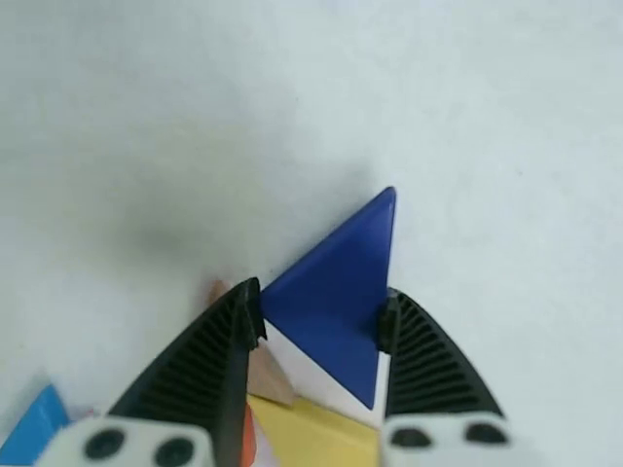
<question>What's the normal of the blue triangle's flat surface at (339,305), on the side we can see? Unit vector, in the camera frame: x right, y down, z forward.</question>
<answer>x=-0.03, y=0.41, z=-0.91</answer>
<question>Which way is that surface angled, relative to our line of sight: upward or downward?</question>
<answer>Downward.</answer>
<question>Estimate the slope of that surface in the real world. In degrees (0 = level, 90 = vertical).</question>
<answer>5 deg.</answer>
